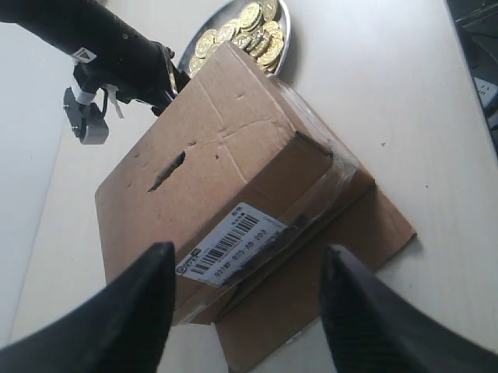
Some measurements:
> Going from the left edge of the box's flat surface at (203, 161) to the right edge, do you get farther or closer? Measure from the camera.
Closer.
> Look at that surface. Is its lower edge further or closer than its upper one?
Closer.
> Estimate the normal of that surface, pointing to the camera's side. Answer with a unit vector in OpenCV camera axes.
x=-0.63, y=-0.31, z=-0.71
